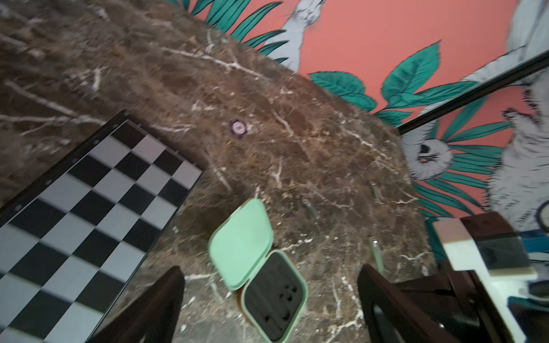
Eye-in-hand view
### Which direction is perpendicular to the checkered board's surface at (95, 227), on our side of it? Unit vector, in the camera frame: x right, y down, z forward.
[0.54, -0.32, -0.78]

